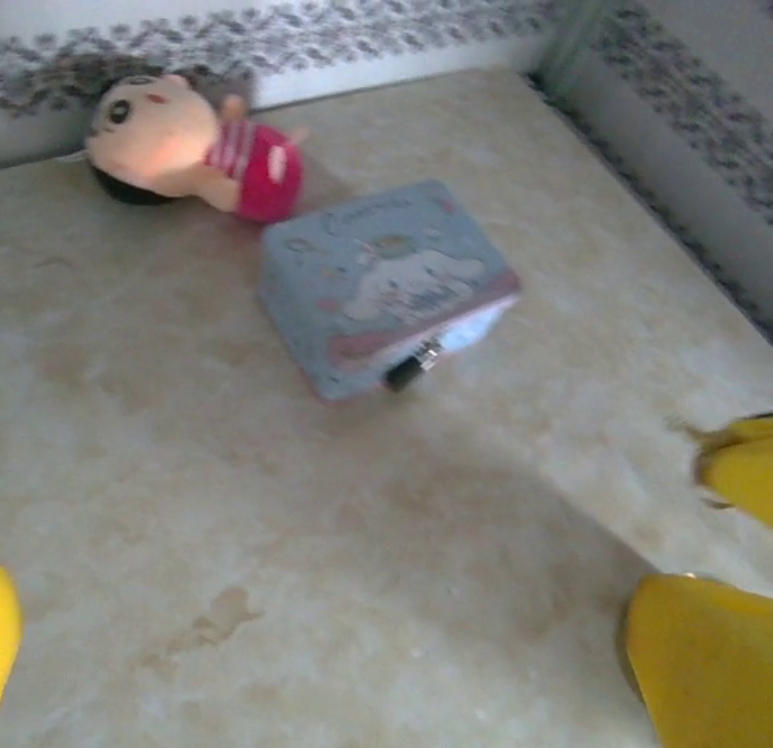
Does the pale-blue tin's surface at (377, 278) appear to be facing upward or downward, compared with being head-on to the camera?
Upward
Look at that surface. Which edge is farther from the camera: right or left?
The right edge
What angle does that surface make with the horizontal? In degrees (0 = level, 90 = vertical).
1 degree
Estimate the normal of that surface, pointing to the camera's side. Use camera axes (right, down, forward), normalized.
x=0.29, y=-0.47, z=-0.84
